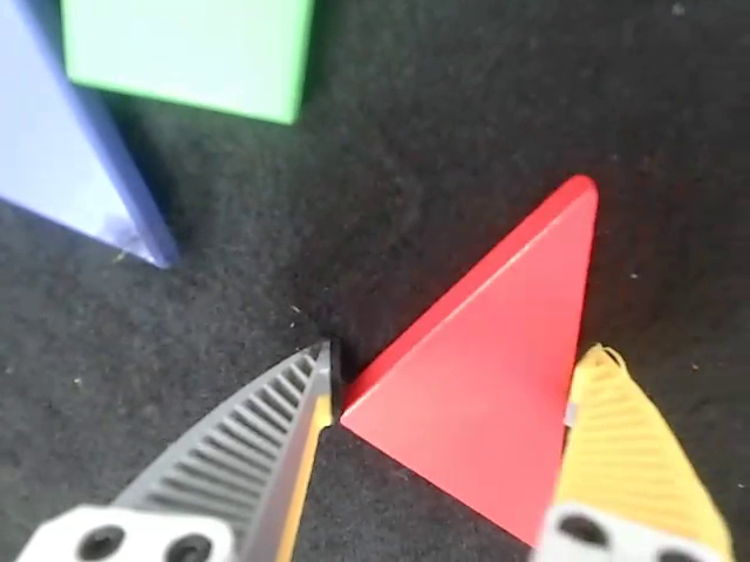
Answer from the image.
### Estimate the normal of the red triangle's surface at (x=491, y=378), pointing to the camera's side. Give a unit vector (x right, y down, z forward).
(0.06, 0.46, -0.89)

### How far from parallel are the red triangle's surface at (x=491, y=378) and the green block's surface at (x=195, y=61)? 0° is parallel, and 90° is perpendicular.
3°

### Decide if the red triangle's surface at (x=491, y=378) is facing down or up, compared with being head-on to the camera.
down

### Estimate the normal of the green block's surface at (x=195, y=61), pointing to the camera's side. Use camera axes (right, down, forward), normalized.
(0.01, 0.47, -0.88)

